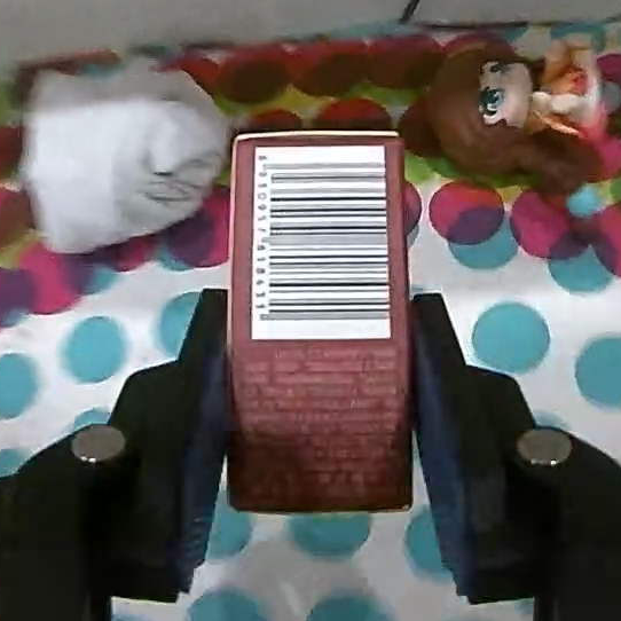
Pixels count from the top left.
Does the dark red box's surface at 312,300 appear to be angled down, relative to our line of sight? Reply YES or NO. NO
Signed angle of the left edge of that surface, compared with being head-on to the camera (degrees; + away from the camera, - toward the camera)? 2
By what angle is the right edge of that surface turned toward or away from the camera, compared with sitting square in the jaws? Toward the camera by 3°
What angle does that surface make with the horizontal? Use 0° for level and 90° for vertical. 14°
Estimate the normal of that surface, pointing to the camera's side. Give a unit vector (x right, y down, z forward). (-0.04, -0.15, -0.99)
